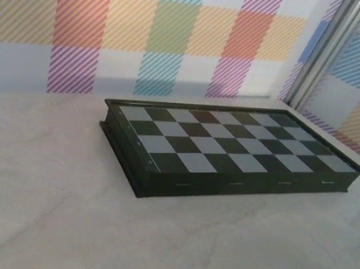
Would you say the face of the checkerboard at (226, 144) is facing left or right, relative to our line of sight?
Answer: right
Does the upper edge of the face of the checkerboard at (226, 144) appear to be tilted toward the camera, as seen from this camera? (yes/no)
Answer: no
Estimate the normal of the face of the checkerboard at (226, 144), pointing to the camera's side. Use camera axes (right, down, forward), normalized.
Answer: (0.33, -0.83, -0.45)
